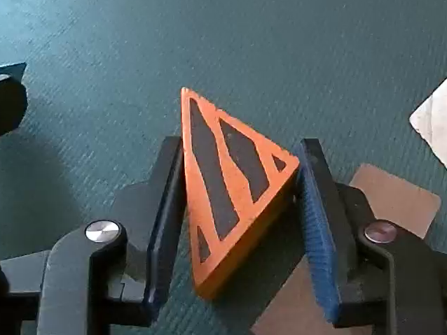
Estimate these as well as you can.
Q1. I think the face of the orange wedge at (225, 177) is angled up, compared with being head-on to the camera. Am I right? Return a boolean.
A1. True

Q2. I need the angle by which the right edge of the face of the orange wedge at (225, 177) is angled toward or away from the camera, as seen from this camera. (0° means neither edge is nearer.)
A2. 3 degrees toward the camera

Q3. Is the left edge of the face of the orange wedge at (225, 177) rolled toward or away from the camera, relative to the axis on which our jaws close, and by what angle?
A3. 1 degree away from the camera

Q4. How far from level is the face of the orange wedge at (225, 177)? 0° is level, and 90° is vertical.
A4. 3 degrees

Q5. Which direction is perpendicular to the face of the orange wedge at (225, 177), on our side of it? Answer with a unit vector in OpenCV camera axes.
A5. (-0.05, -0.42, -0.91)

